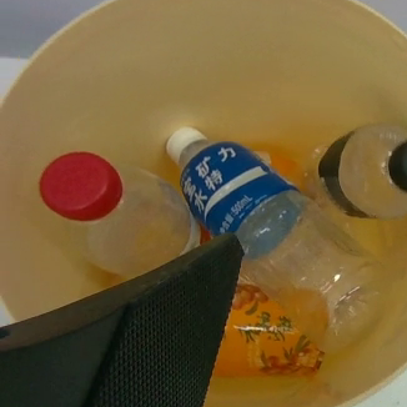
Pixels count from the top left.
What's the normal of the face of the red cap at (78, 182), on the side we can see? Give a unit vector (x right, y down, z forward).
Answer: (-0.12, -0.30, -0.95)
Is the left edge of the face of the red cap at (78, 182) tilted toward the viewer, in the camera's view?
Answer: no
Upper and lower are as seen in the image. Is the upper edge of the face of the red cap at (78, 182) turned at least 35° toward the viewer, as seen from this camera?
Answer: no
